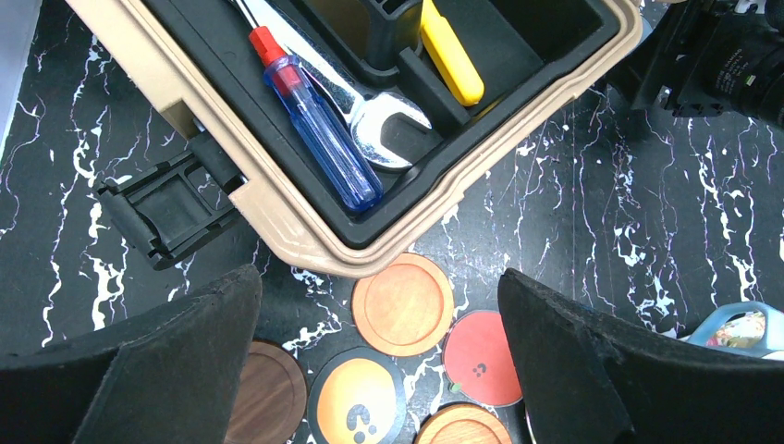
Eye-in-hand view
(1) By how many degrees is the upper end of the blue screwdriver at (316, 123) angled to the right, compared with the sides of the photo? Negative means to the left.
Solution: -33
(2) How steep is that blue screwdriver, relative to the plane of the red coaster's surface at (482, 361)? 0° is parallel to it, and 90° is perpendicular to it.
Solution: 1 degree
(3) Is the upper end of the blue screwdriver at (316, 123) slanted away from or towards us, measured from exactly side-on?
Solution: away
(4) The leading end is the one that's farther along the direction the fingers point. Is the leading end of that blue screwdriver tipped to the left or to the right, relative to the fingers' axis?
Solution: left
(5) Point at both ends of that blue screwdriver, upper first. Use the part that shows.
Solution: (254, 29) and (371, 206)
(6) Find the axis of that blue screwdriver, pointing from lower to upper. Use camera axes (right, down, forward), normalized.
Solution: (-0.55, -0.83, 0.08)
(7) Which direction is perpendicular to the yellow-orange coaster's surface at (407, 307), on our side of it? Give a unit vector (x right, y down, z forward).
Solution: (0.17, -0.18, -0.97)
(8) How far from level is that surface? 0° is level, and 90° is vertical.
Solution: 1 degree
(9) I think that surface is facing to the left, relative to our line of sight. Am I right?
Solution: no
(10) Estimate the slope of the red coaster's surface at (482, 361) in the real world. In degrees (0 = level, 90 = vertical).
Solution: 1 degree
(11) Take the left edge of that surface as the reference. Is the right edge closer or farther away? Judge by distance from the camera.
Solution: farther away
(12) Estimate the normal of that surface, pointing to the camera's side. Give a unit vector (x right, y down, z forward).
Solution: (0.16, -0.18, -0.97)
